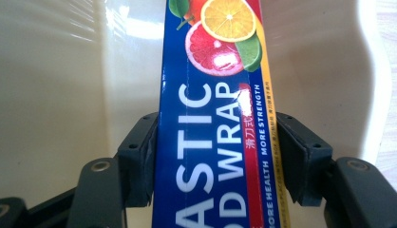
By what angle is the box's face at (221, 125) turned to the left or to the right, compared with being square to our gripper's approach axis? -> 2° right
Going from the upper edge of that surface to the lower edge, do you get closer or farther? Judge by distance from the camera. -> closer
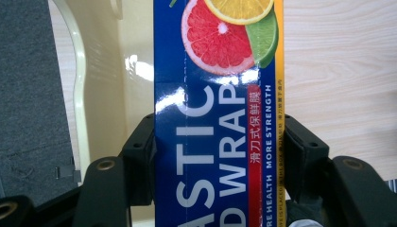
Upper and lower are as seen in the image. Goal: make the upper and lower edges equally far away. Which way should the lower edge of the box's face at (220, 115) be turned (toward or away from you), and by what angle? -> 0°
